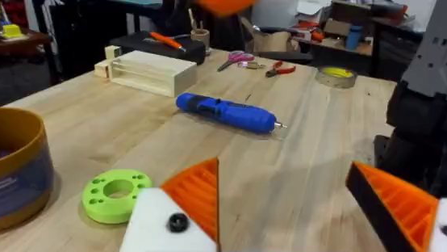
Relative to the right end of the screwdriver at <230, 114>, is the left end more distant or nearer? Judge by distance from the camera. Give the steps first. Ends: left <175, 99>; right <285, 128>
Axis, right to left (right, down, forward): [-0.90, -0.26, 0.36]
Result: More distant.
